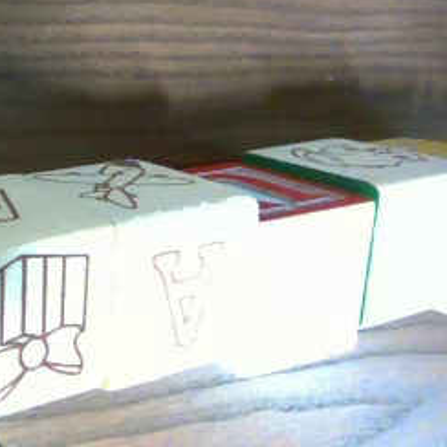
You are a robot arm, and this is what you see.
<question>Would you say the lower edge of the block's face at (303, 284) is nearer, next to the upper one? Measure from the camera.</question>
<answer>no</answer>
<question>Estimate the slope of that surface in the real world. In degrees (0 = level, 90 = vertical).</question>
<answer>1°</answer>
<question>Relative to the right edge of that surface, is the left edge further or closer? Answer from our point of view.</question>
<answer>closer</answer>
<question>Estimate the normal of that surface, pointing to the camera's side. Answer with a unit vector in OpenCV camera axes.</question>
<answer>(0.76, 0.32, -0.57)</answer>
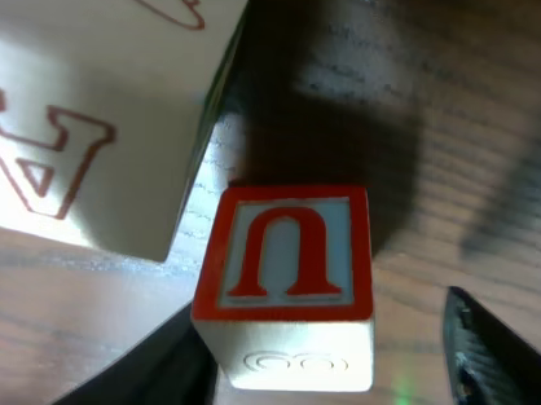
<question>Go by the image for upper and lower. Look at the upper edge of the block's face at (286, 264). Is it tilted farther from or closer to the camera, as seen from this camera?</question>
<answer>farther</answer>
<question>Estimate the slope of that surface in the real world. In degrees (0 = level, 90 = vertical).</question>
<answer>85°</answer>
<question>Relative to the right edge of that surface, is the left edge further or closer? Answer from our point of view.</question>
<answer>further</answer>
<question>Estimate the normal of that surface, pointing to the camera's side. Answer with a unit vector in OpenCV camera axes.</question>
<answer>(-0.15, -0.60, -0.79)</answer>
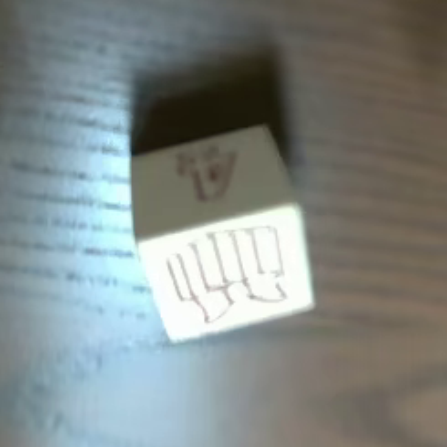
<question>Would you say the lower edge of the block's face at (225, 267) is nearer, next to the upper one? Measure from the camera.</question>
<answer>no</answer>
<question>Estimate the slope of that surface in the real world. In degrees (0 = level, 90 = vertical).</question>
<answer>2°</answer>
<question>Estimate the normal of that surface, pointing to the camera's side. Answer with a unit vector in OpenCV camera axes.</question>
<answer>(0.17, 0.59, -0.79)</answer>
